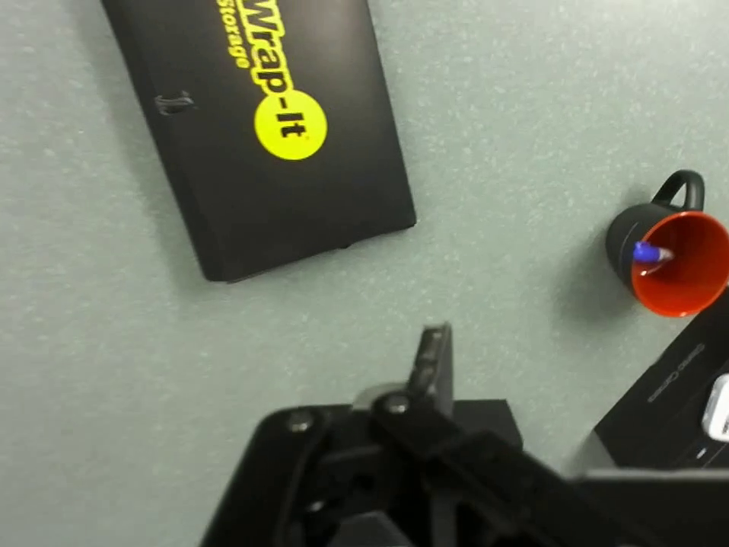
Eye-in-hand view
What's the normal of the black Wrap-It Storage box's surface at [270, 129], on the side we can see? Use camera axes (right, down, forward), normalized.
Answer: [0.22, 0.22, -0.95]
